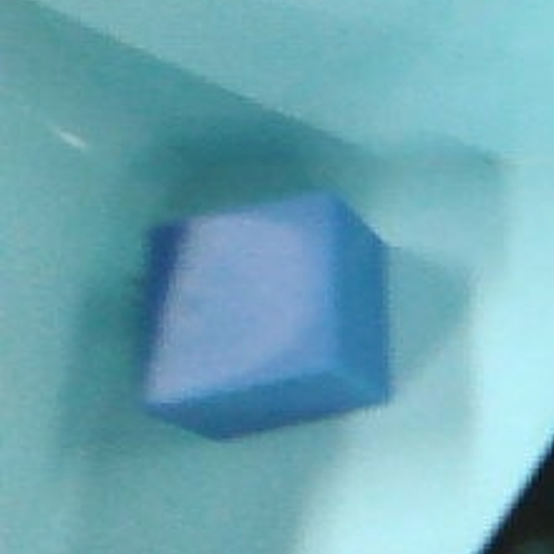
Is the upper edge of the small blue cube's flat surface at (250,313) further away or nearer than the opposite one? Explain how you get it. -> Normal (right, down, forward): x=-0.36, y=-0.30, z=-0.88
Result: further away
